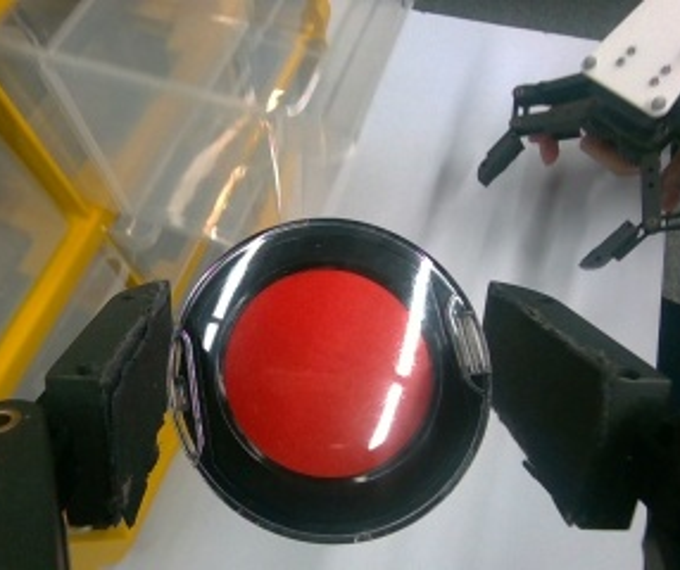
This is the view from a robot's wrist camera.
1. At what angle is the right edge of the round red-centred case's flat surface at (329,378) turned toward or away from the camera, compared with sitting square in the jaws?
0 deg
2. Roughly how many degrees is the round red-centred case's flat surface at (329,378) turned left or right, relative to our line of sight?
5 deg right
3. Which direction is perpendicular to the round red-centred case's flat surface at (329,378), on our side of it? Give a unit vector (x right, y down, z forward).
x=0.11, y=-0.29, z=-0.95
